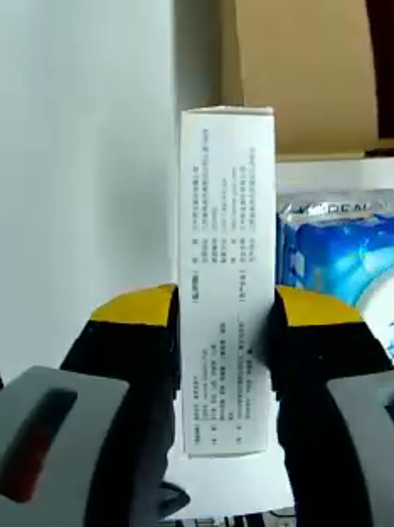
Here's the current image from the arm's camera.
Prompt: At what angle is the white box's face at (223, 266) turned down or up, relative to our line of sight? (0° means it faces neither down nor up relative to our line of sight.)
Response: 11 degrees down

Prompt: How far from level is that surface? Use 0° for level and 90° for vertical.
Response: 9 degrees

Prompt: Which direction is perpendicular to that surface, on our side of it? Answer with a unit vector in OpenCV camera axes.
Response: [0.00, 0.19, -0.98]

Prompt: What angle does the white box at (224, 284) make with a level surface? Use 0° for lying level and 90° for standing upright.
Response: 9 degrees

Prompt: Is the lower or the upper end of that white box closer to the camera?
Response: upper

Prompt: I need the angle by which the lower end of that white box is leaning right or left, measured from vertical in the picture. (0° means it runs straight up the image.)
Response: 1 degree right

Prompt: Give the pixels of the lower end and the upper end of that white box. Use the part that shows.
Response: (227, 455) and (220, 108)

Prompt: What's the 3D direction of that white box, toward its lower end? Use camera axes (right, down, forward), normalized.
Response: [0.02, 0.98, 0.19]

